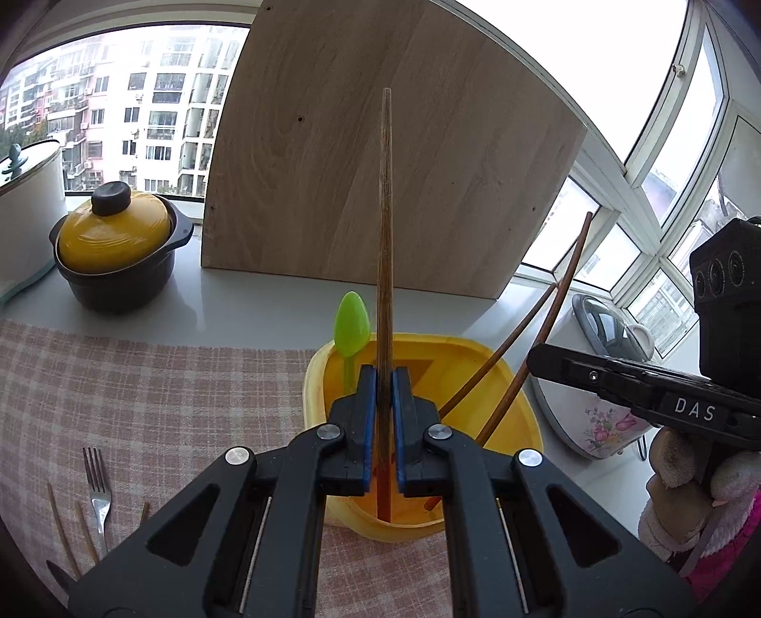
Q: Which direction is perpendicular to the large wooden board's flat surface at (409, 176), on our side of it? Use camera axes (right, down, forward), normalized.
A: x=0.32, y=0.64, z=-0.70
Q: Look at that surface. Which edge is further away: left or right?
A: right
